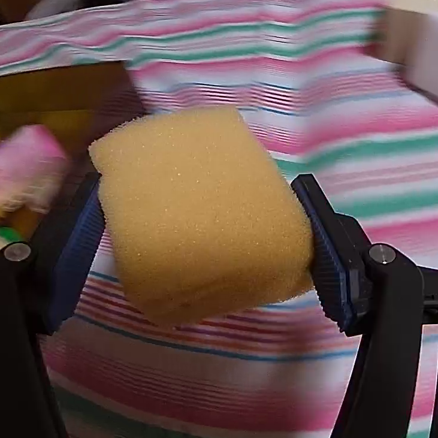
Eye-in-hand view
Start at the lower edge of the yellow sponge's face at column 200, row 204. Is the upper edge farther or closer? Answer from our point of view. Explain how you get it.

Normal (right, down, forward): (0.01, -0.51, -0.86)
Result: Farther.

